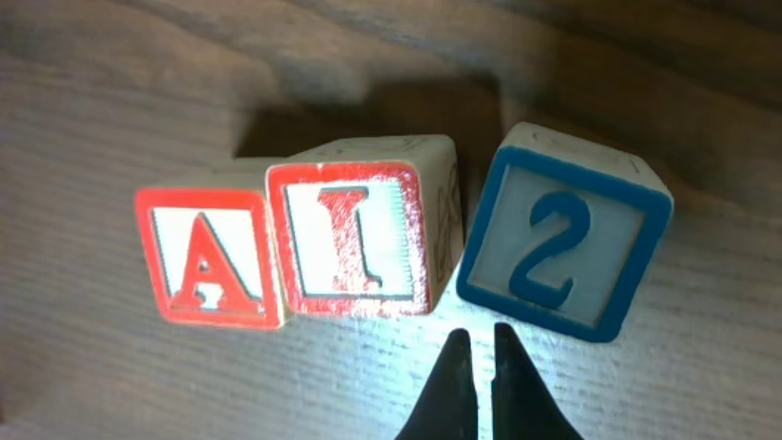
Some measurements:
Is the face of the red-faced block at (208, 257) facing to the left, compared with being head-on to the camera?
Yes.
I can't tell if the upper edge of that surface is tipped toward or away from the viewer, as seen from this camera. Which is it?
Toward.
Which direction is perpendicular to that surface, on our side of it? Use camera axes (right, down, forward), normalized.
[-0.34, 0.30, -0.89]
